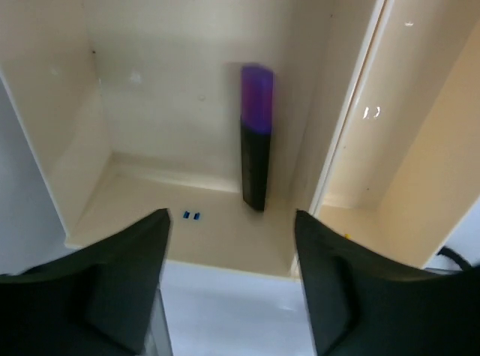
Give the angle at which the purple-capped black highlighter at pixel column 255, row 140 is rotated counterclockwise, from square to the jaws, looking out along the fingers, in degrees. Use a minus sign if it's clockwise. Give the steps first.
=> Ends: upper column 257, row 64; lower column 254, row 210
Axis, lower to upper (right, down, forward): (-0.01, -0.86, -0.52)
Fingers: (0.00, -0.76, 0.65)
Result: 0
